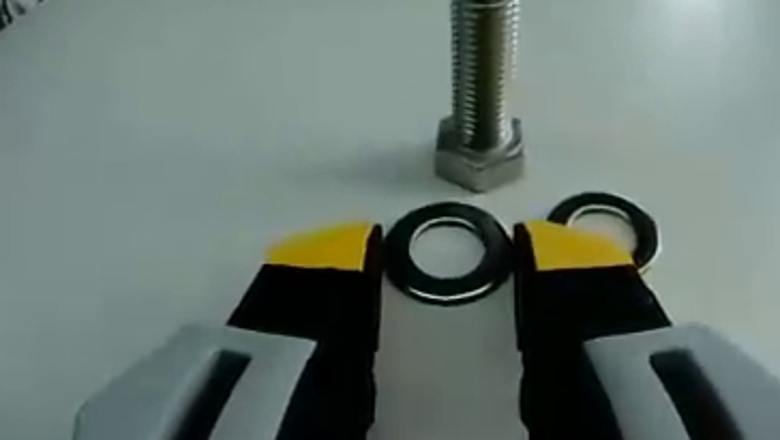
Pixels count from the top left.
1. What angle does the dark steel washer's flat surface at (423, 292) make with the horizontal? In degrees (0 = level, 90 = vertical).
3 deg
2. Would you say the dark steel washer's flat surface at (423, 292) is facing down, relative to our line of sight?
no
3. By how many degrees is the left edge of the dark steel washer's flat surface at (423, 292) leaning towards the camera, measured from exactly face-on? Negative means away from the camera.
-3
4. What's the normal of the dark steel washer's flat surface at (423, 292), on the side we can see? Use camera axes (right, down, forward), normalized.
x=-0.08, y=-0.62, z=-0.78
